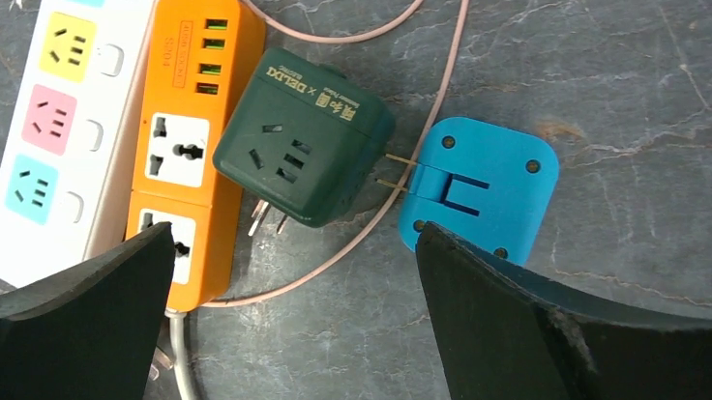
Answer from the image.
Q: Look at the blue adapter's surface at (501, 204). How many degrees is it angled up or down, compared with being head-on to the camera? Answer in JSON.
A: {"direction": "down", "degrees": 2}
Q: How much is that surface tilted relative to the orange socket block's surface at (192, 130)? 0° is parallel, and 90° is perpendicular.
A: 2 deg
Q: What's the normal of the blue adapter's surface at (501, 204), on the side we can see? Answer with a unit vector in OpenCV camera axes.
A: (-0.19, 0.03, -0.98)
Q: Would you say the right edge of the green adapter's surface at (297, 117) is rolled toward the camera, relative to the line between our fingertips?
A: yes
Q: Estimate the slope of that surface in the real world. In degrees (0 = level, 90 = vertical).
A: 1 deg
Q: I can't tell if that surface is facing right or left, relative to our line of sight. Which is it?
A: left
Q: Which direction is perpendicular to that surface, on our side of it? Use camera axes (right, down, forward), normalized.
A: (-0.15, 0.06, -0.99)
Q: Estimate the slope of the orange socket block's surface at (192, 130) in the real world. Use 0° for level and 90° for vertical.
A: 1 deg
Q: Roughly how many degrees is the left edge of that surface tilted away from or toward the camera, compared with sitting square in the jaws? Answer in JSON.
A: {"direction": "away", "degrees": 18}
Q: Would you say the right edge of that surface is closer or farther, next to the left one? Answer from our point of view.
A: closer
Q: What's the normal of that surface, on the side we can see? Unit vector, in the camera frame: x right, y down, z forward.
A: (-0.18, 0.06, -0.98)
